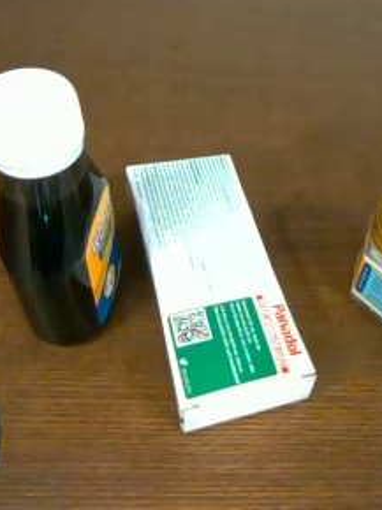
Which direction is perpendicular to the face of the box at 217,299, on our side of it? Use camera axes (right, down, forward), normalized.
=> (-0.01, -0.58, -0.82)
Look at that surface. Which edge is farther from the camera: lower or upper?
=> Upper
